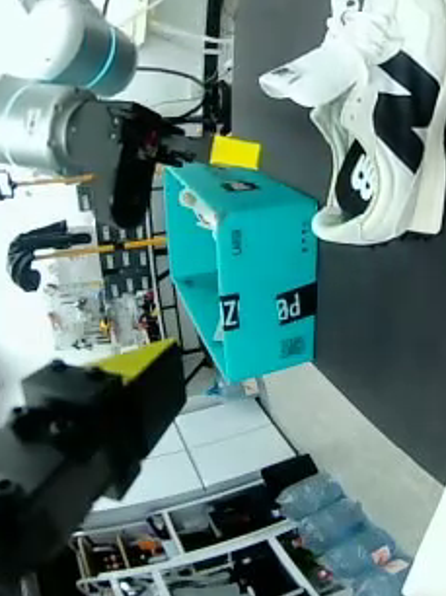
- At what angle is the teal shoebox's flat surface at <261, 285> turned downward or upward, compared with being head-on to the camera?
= 26 deg down
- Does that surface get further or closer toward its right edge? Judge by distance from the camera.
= further
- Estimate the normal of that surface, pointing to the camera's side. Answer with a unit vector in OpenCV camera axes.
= x=0.33, y=0.43, z=-0.84
